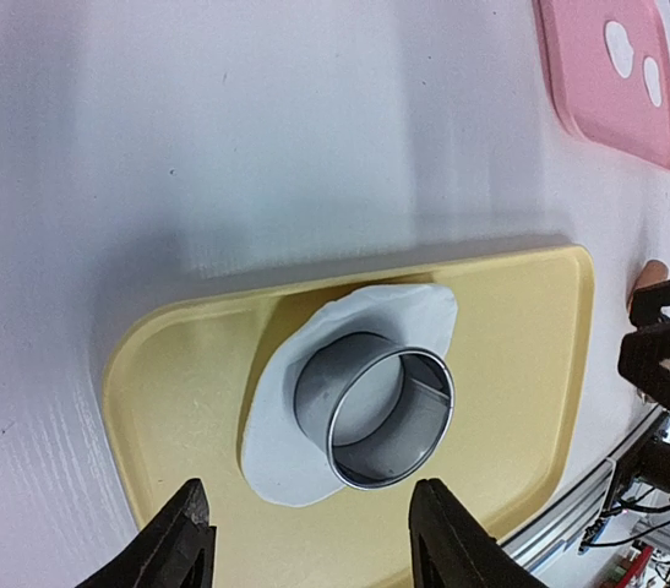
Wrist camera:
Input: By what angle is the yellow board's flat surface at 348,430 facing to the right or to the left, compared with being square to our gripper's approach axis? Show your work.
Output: Normal (right, down, forward): x=0.49, y=0.17, z=-0.85
Fingers: x=-0.03, y=-0.45, z=0.89
Result: 28° right.
